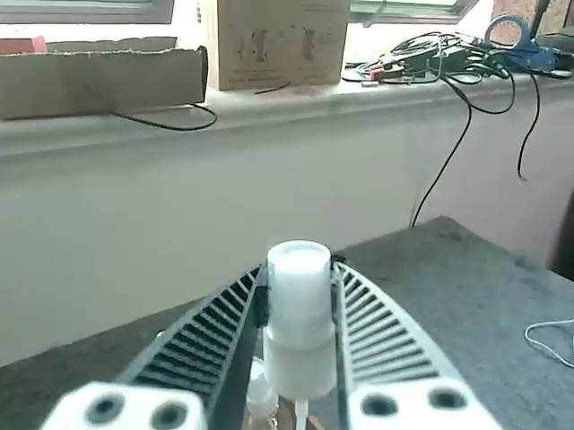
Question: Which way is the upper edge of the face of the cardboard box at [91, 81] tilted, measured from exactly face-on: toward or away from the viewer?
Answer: Toward.

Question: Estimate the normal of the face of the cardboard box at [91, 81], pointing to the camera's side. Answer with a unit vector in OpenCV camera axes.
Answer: x=0.33, y=0.56, z=-0.76

